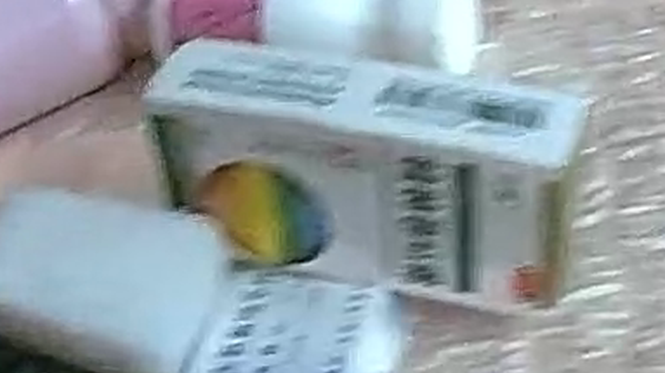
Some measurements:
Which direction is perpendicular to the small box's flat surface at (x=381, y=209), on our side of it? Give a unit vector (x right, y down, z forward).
[-0.33, 0.62, -0.71]
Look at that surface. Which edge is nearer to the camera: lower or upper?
Upper.
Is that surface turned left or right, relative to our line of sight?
Left.
